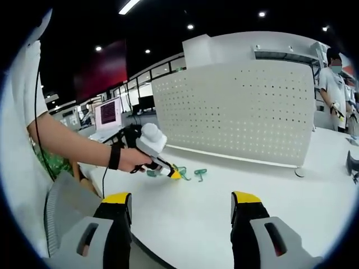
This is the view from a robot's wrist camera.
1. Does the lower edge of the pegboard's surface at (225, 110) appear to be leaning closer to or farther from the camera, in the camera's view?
Farther
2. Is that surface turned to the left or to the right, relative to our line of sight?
Left
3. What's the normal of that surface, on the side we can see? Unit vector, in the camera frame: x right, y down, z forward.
(-0.60, 0.34, -0.72)
